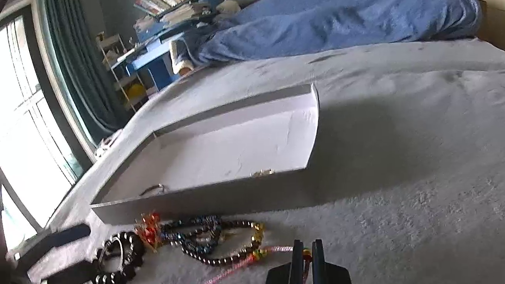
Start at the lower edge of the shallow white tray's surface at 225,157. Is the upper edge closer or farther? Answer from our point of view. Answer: farther
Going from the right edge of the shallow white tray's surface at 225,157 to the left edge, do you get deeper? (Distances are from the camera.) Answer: yes
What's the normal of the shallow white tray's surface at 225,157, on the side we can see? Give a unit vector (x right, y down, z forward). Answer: x=-0.35, y=-0.82, z=-0.45
